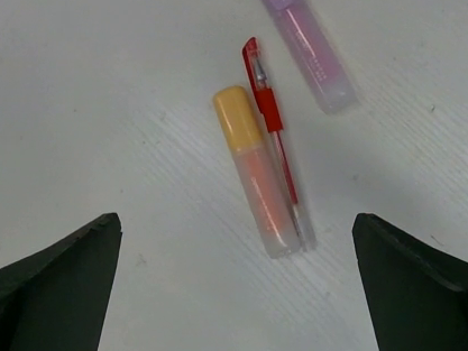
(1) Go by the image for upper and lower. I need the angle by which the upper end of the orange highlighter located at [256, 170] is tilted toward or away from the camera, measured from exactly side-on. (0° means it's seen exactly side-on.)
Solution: 0°
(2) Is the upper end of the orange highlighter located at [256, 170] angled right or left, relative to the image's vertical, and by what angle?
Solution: 20° left
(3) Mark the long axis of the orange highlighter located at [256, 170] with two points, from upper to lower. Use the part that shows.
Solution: [227, 88] and [286, 254]
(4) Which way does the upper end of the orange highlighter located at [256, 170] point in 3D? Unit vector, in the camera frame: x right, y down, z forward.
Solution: (-0.34, -0.94, 0.01)
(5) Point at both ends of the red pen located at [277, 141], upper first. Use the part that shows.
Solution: [246, 39] and [307, 242]
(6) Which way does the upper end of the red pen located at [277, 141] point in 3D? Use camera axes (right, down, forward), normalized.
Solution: (-0.28, -0.96, 0.01)
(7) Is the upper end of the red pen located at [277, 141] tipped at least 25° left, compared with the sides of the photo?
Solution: No
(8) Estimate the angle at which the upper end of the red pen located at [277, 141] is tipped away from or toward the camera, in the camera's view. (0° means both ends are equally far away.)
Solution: 4° away
